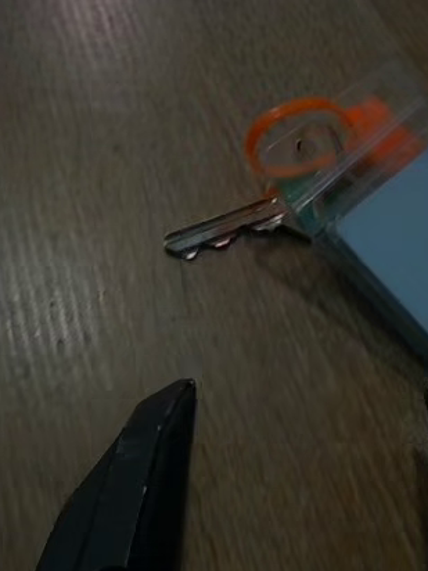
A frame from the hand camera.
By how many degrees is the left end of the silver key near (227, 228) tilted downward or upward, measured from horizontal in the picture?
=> 20° down
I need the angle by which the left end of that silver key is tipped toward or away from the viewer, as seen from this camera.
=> 31° toward
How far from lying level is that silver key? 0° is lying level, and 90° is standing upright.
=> 4°
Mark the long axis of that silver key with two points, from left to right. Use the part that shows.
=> (165, 250) and (288, 205)
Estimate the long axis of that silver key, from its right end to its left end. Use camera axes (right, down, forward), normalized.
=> (-0.82, 0.35, -0.45)
